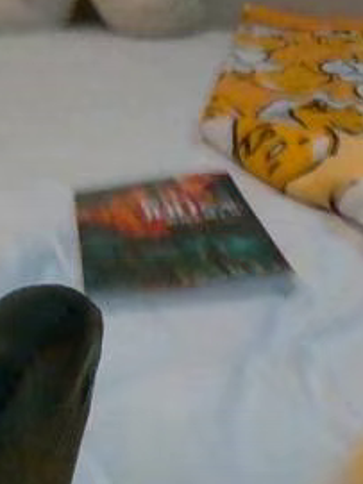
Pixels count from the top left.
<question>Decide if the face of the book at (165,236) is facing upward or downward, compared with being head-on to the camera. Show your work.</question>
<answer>Normal (right, down, forward): (-0.04, -0.90, -0.43)
Result: upward</answer>
